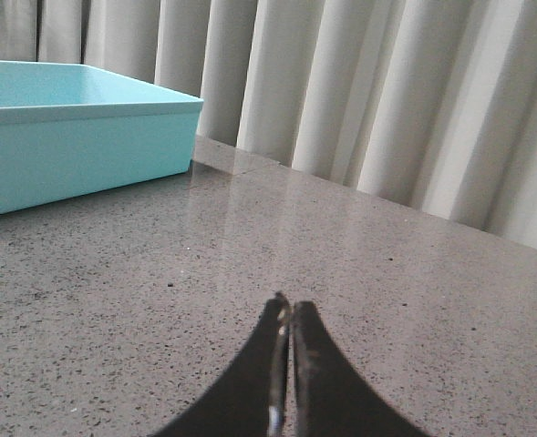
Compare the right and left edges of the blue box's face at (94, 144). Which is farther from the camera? The right edge
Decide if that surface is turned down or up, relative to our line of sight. Down
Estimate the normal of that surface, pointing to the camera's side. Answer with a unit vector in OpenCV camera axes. [0.81, 0.42, -0.41]
